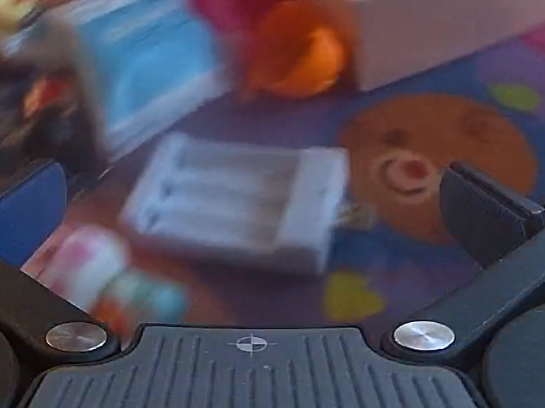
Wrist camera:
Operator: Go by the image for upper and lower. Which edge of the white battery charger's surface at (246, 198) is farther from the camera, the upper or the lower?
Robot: Upper
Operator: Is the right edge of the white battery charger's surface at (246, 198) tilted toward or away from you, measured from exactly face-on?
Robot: Toward
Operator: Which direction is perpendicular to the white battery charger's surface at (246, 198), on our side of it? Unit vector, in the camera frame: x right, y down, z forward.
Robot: x=-0.17, y=-0.54, z=-0.82
